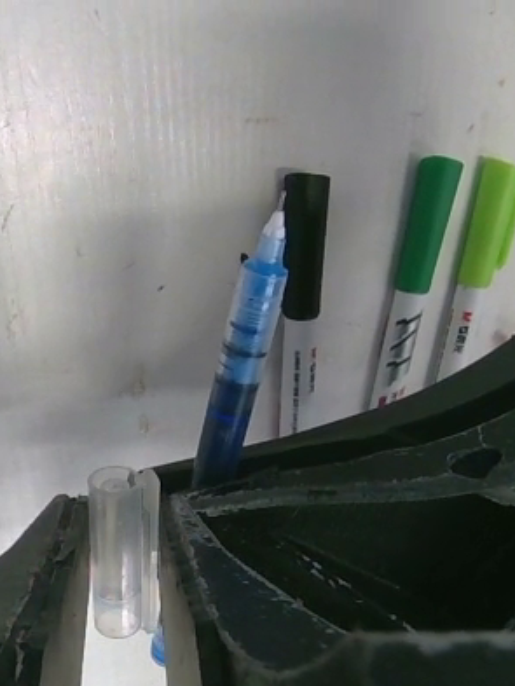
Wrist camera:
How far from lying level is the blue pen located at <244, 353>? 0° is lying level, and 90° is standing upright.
6 degrees
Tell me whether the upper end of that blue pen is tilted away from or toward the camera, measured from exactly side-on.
Toward
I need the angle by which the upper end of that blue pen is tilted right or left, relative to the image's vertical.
Right by 14 degrees
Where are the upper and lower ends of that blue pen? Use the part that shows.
<281, 208> and <208, 491>
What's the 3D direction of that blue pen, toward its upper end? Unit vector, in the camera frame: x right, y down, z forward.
[0.23, -0.92, -0.31]
